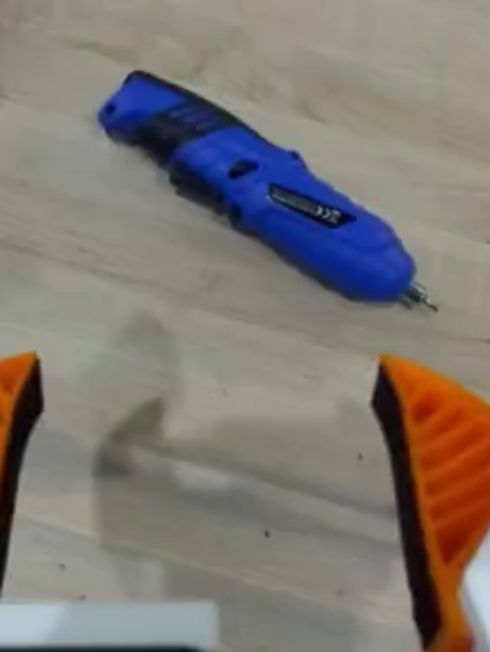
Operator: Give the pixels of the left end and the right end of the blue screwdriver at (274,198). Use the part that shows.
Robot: (113,88) and (434,309)
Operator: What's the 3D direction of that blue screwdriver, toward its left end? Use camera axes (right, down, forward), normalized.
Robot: (-0.81, -0.58, 0.01)
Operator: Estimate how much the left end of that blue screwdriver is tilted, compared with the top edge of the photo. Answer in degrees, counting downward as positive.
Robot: -35
